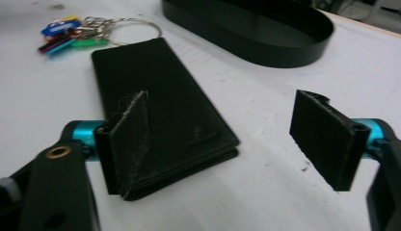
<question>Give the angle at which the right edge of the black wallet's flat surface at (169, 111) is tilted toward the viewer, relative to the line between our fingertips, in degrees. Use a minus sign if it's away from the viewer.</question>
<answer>1</answer>
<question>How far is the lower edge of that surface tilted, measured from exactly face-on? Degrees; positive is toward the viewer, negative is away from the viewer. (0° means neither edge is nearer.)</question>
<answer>42</answer>
